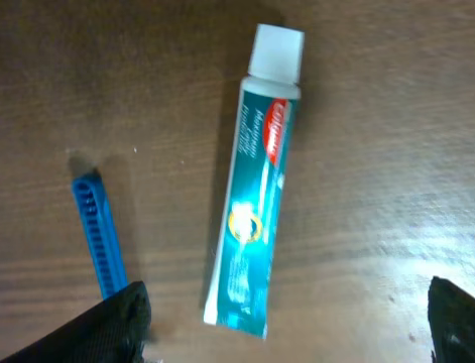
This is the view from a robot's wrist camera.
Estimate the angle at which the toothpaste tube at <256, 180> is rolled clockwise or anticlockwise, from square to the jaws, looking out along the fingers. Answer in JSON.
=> {"direction": "clockwise", "degrees": 8}
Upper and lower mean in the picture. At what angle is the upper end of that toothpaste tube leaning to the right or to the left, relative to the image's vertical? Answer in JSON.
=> {"direction": "right", "degrees": 7}
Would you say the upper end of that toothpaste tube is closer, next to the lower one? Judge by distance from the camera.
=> Yes
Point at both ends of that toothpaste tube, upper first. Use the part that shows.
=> <276, 26> and <237, 334>
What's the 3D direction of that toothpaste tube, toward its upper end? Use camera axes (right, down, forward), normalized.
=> x=0.09, y=-0.90, z=-0.43
